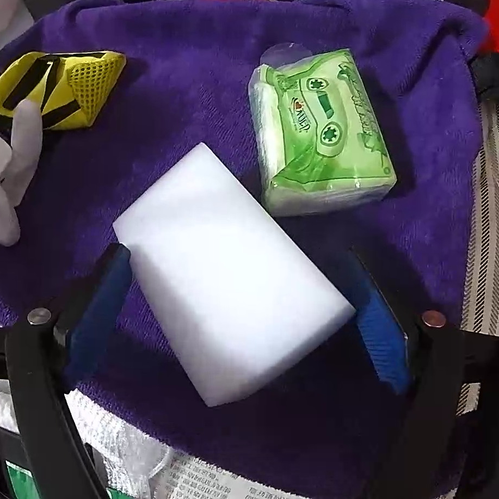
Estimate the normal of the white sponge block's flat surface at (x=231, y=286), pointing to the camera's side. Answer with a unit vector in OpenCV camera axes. (-0.26, -0.25, -0.93)
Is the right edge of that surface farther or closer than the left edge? Closer.
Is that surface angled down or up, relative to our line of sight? Up.
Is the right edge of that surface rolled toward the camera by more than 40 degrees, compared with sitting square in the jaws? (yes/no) No.
